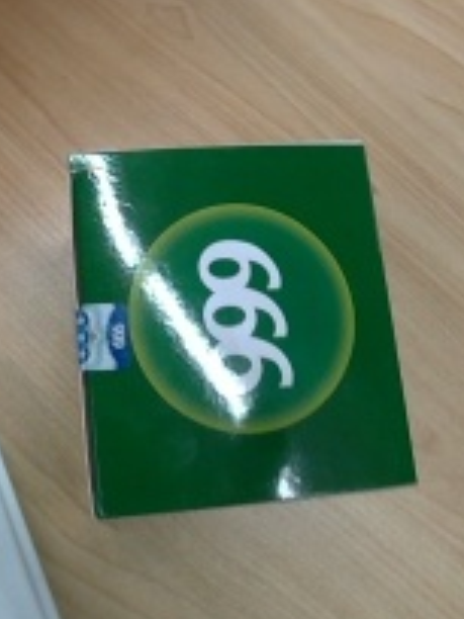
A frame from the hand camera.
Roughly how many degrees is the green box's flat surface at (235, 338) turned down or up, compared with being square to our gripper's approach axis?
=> 29 degrees up.
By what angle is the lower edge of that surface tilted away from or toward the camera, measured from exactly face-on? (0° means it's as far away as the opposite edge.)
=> 7 degrees toward the camera.
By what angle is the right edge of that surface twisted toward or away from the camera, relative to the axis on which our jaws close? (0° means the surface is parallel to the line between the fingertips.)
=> 6 degrees away from the camera.
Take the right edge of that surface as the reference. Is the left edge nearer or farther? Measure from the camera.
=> Nearer.
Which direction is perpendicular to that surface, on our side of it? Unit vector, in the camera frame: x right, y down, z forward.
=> [0.22, -0.16, -0.96]
